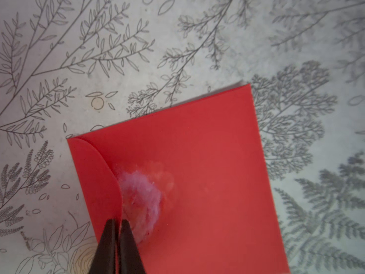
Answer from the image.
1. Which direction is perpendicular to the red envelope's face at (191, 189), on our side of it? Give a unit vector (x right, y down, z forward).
[0.31, 0.13, -0.94]
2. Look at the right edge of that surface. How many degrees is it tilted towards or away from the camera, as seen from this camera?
away by 21°
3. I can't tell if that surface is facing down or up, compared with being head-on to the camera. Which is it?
down
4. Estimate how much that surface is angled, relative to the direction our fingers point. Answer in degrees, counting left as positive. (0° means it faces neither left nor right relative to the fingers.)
2
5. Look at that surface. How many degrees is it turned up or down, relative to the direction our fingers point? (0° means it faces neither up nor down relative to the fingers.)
up by 21°
